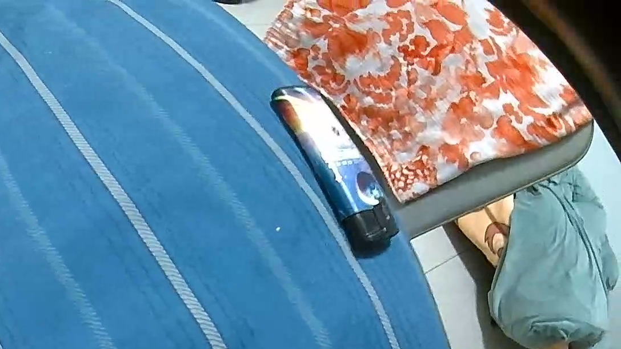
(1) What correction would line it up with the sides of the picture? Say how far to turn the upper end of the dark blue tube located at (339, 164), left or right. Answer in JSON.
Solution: {"turn": "right", "degrees": 30}
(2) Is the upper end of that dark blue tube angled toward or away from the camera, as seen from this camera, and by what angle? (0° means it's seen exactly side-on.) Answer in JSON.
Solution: {"direction": "away", "degrees": 20}
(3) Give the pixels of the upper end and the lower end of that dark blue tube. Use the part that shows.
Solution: (286, 85) and (380, 249)
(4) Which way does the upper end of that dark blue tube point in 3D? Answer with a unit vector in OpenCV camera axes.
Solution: [-0.41, -0.85, 0.33]
